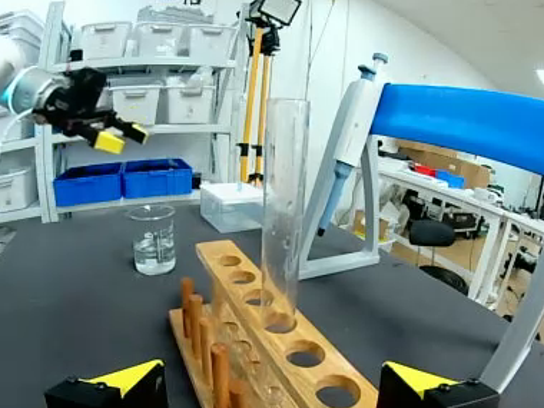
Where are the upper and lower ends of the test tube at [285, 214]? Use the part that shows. [288, 99] and [281, 331]
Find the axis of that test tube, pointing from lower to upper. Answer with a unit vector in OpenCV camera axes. [0.02, -0.97, -0.24]
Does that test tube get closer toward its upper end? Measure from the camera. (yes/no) yes
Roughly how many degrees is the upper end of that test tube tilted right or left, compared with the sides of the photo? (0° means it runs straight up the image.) 2° right
